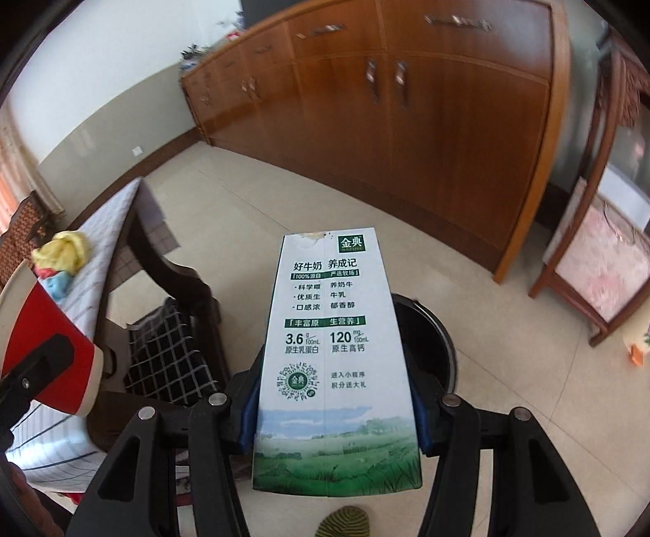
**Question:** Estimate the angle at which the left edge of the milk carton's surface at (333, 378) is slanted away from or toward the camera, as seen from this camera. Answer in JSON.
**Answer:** {"direction": "away", "degrees": 3}

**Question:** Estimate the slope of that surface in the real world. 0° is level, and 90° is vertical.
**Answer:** 8 degrees

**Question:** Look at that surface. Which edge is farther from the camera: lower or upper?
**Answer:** Upper

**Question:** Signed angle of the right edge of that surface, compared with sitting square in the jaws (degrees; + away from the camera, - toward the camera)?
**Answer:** -4

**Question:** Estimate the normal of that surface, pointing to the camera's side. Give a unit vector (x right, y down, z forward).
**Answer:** [-0.08, -0.72, -0.69]

